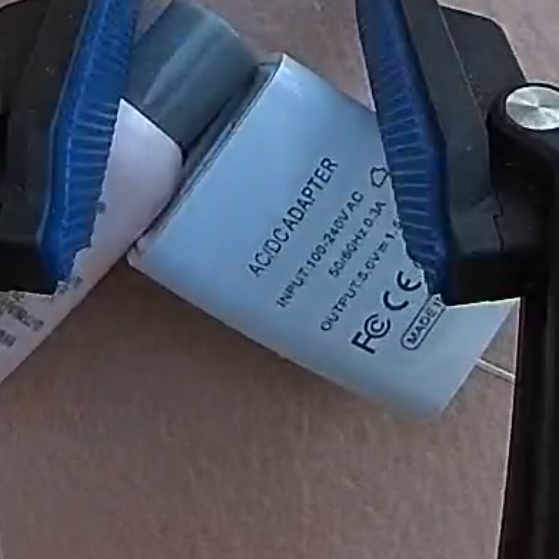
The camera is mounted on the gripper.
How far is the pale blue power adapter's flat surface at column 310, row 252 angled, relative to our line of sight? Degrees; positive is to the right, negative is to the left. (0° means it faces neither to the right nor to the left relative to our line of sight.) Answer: 16
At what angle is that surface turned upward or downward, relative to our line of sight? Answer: 12° down
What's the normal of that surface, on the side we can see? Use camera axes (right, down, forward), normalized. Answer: x=0.23, y=0.23, z=-0.95
